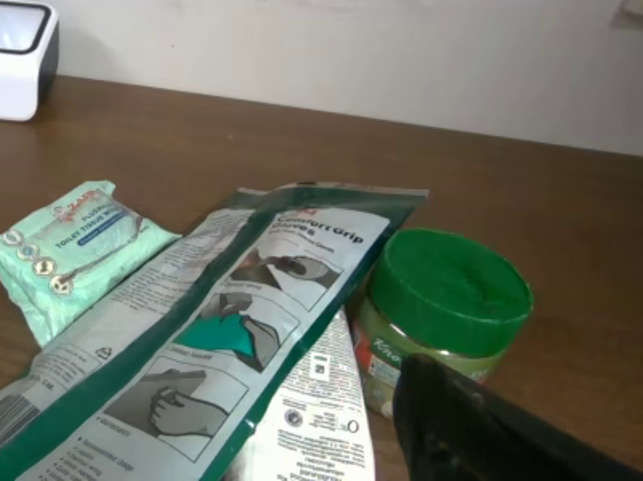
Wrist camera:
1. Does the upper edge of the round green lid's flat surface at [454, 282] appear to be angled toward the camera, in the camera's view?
Nope
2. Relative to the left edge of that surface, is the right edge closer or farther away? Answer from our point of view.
Farther away
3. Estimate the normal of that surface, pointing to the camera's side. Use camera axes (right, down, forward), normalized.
[0.28, -0.75, -0.60]
